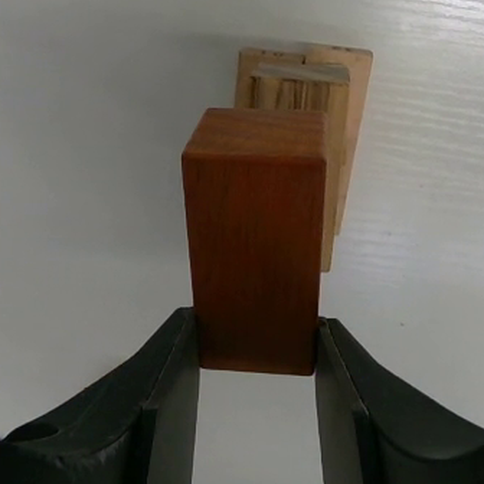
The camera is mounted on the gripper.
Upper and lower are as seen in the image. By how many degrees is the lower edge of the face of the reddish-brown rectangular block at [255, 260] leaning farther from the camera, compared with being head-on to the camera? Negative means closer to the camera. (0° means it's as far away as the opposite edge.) 33
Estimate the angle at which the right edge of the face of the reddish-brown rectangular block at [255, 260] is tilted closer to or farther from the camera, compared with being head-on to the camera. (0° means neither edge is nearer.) 7° closer.
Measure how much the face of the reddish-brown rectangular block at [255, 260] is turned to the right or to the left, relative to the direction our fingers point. 6° left.
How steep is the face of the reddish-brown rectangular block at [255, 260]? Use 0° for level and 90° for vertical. 6°.
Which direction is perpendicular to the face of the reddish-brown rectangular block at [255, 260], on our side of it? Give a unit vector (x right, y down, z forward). [-0.13, 0.52, -0.85]
